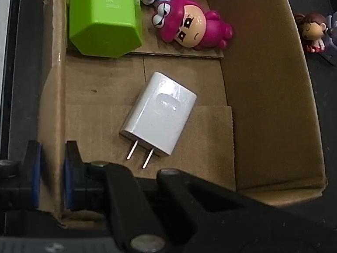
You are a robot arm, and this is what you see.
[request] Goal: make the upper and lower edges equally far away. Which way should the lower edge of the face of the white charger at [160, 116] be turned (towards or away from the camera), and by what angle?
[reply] turn it away from the camera by 8 degrees
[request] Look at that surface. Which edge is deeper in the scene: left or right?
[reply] the right edge
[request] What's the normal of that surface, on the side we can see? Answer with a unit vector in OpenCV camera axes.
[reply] (0.37, -0.10, -0.93)
